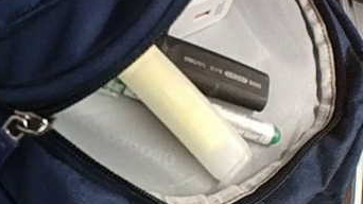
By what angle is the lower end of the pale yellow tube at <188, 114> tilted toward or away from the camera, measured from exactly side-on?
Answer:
away by 9 deg
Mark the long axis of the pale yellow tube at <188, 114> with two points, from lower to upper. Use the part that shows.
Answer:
<240, 171> and <134, 59>
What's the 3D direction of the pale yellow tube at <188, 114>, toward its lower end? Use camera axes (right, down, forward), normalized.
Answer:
x=0.70, y=0.71, z=0.11
